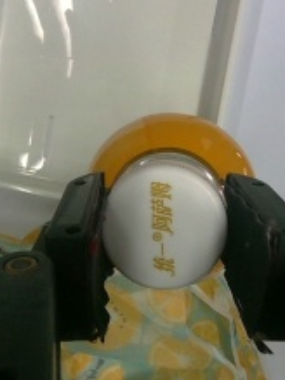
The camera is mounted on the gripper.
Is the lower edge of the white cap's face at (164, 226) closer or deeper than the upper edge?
Deeper.
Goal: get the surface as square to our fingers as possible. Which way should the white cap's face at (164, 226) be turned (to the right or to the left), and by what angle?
Turn it 5° right.
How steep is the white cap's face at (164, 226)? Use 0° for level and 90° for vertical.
4°.
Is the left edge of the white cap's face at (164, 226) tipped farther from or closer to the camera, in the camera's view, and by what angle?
0°.
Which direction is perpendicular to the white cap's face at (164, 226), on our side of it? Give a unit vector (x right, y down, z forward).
(-0.05, 0.20, -0.98)
